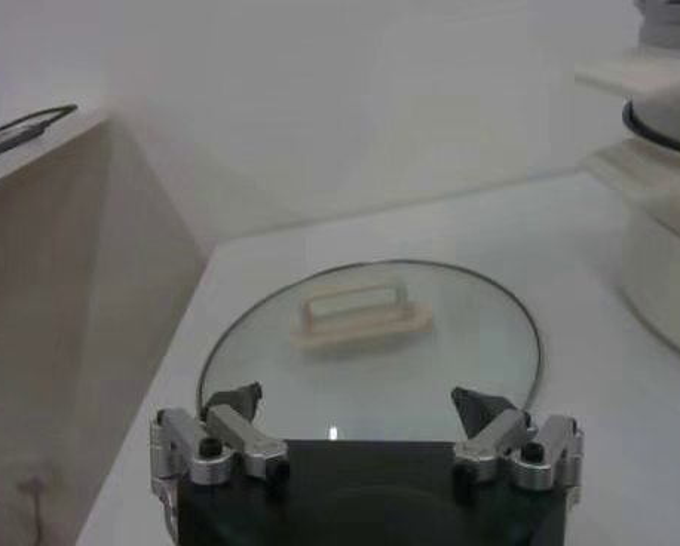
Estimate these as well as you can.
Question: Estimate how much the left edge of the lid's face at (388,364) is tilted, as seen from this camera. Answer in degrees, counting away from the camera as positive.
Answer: 11

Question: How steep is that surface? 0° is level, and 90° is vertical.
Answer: 2°

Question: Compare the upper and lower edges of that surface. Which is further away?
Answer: the upper edge

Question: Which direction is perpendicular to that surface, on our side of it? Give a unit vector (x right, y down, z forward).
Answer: [-0.19, -0.83, -0.53]

